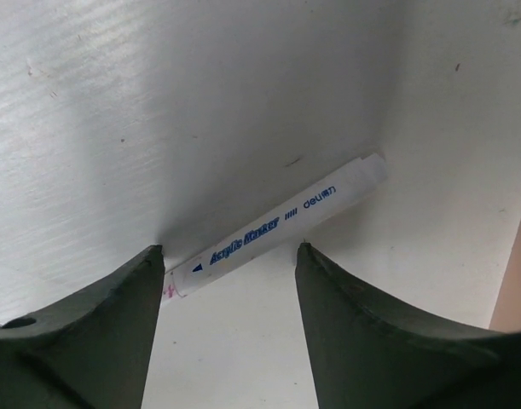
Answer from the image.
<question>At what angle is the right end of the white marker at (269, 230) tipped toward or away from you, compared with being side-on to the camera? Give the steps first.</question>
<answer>Ends: right (385, 163); left (157, 295)
Axis, left to right (right, down, forward): x=0.83, y=-0.51, z=-0.25
Result: 17 degrees toward me</answer>
